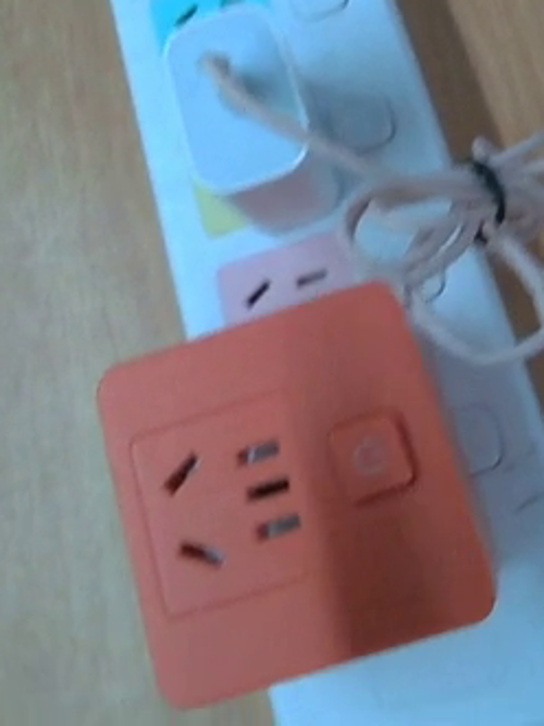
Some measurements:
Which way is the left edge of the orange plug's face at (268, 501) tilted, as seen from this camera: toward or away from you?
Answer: away from me
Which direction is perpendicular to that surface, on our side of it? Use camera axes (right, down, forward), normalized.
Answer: [-0.23, -0.11, -0.97]
